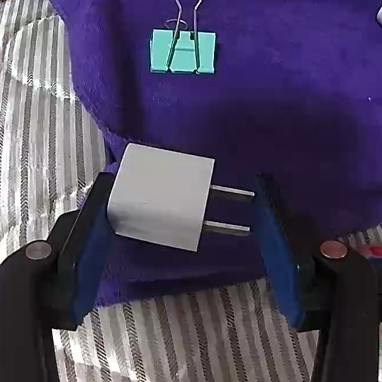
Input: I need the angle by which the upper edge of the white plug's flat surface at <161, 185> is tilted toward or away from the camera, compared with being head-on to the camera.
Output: Away by 19 degrees
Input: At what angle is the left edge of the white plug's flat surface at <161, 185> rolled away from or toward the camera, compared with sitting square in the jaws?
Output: 0 degrees
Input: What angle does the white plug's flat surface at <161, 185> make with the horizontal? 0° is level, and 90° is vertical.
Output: 8 degrees
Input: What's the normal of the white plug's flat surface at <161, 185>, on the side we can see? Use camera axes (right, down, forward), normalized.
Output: (0.04, -0.31, -0.95)
